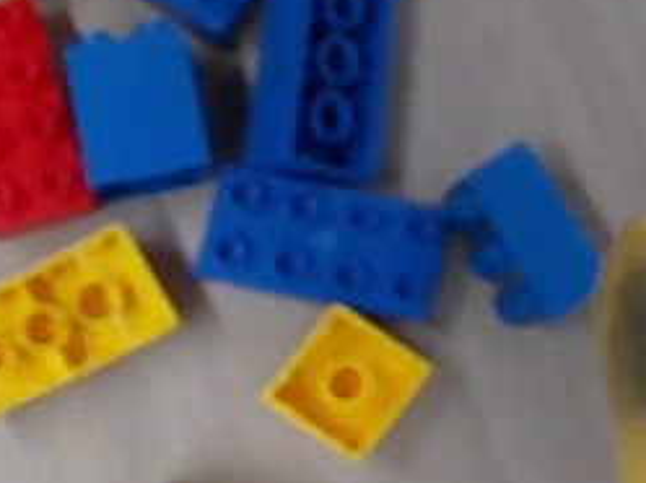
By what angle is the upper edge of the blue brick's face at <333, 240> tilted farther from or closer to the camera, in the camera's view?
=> 5 degrees farther from the camera
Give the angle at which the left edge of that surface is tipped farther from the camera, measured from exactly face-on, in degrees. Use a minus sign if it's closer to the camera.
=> -8
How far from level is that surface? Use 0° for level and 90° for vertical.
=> 2 degrees
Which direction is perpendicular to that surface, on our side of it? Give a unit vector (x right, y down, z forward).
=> x=0.13, y=-0.09, z=-0.99
